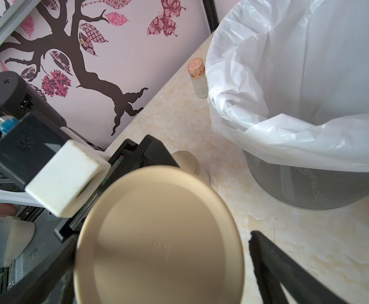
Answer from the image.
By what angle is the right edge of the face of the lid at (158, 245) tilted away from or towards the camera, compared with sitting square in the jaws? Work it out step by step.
Normal (right, down, forward): (0.08, -0.33, -0.94)
Line between the fingertips: (0.99, 0.01, 0.10)
Result: 1° towards

